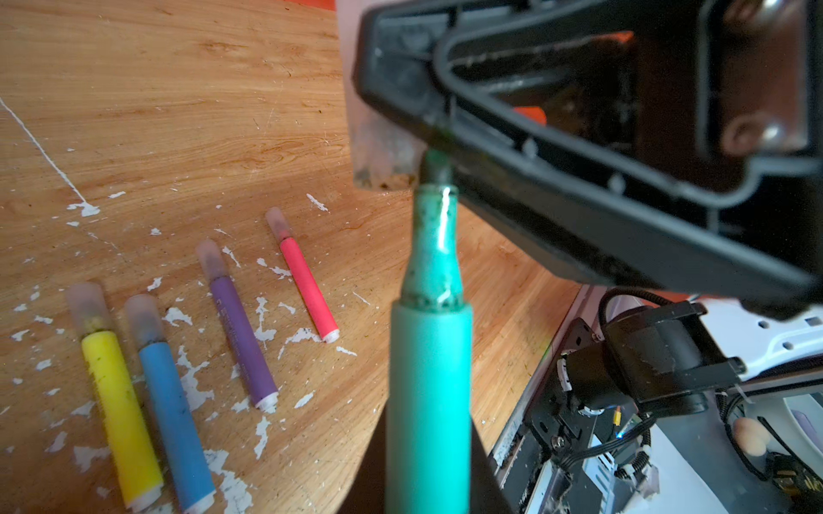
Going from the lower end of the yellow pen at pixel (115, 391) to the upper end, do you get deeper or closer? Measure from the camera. Deeper
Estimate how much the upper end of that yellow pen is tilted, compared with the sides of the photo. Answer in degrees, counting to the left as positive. 17
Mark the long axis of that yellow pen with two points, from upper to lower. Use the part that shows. (80, 282) and (150, 505)
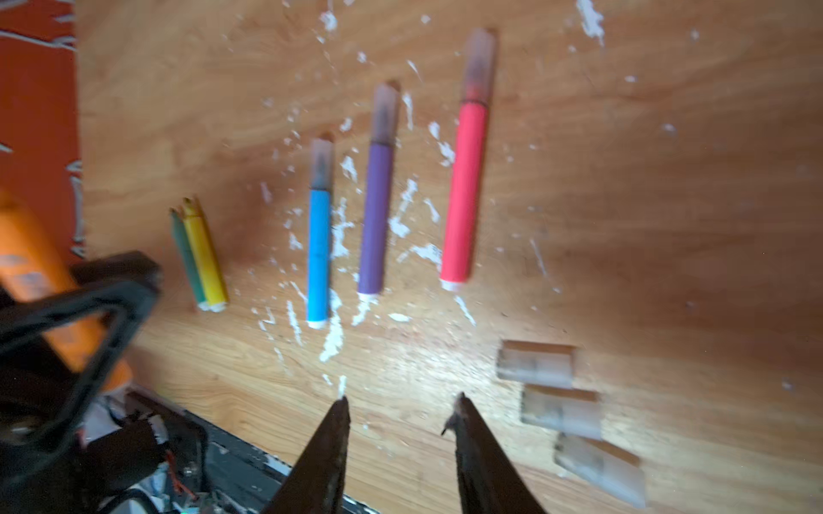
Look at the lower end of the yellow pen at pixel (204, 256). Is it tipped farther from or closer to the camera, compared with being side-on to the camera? Closer
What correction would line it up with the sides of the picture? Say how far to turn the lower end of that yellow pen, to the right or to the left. Turn it 16 degrees left
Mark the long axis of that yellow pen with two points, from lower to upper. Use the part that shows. (220, 311) and (187, 198)
